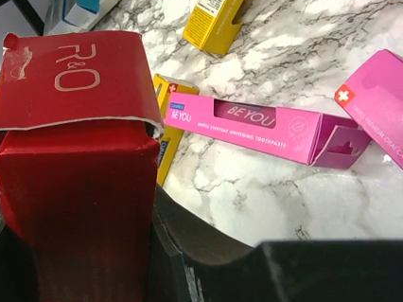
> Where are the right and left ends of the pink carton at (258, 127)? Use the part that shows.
(367, 150) and (167, 107)
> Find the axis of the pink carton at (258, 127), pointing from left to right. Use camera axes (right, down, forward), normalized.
[0.63, 0.22, -0.75]
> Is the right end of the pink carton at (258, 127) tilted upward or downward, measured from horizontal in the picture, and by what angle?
12 degrees down
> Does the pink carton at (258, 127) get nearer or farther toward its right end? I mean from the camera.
nearer
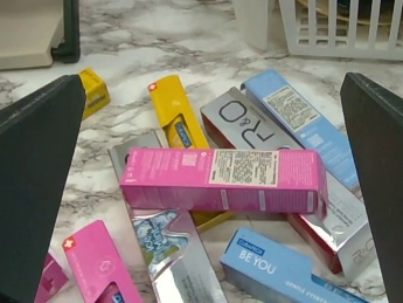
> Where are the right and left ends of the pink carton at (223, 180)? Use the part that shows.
(325, 182) and (121, 178)
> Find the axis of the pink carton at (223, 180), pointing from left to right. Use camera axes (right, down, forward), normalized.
[0.98, 0.02, -0.18]
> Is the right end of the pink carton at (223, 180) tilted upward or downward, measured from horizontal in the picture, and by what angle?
1 degree down
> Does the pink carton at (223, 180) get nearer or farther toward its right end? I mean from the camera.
nearer
